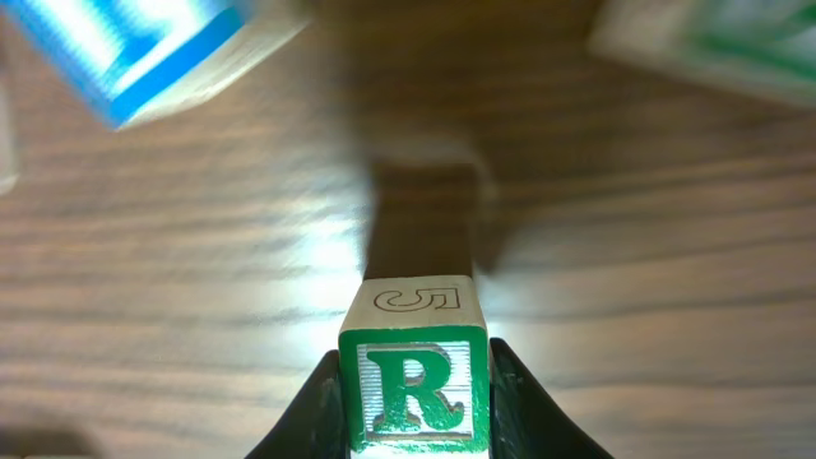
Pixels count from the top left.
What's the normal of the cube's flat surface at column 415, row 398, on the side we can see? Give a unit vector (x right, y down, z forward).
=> x=-0.03, y=0.18, z=-0.98
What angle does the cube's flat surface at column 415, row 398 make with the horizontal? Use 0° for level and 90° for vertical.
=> 16°
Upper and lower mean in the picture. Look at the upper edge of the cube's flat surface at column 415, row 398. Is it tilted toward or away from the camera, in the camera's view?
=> toward
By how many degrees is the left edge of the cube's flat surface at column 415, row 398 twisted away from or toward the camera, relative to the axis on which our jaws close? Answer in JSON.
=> {"direction": "away", "degrees": 2}
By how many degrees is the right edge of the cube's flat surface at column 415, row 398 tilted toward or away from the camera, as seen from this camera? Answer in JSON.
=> {"direction": "toward", "degrees": 1}
